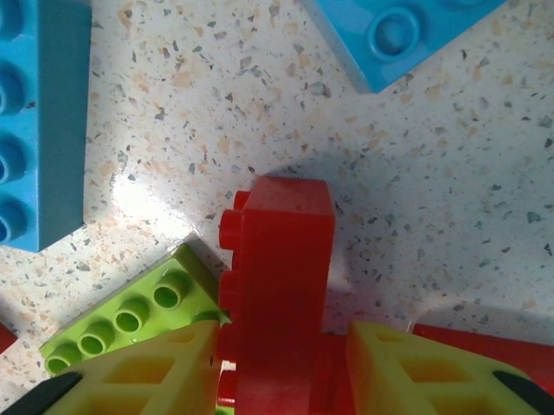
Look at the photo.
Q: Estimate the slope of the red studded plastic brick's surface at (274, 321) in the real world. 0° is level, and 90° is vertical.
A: 1 degree
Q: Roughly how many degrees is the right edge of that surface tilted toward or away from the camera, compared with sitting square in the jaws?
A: toward the camera by 4 degrees
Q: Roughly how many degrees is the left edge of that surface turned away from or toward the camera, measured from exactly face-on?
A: away from the camera by 6 degrees
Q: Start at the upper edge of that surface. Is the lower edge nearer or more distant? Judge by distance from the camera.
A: more distant
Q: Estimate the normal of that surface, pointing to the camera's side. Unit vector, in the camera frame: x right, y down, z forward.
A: (-0.08, 0.31, -0.95)
